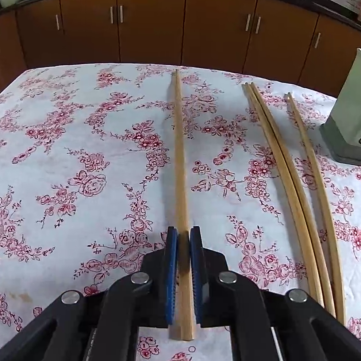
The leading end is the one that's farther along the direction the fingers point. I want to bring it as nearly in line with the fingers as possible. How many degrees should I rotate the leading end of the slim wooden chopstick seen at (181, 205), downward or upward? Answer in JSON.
{"turn": "down", "degrees": 37}

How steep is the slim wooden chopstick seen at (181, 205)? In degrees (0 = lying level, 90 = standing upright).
0 deg

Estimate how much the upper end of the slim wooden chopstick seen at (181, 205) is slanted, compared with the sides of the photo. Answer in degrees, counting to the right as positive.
-2

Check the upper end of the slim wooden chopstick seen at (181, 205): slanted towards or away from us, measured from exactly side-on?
away

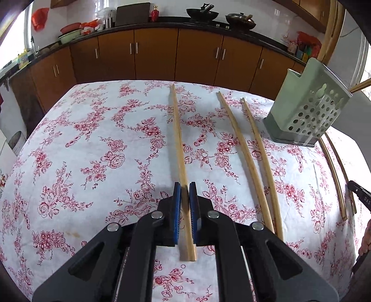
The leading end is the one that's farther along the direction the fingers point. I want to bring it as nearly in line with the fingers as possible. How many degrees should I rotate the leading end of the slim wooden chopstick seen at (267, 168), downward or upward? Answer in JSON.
{"turn": "down", "degrees": 36}

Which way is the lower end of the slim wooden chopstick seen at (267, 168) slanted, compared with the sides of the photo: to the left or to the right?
right

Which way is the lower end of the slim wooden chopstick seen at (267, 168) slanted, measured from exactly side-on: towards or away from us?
towards

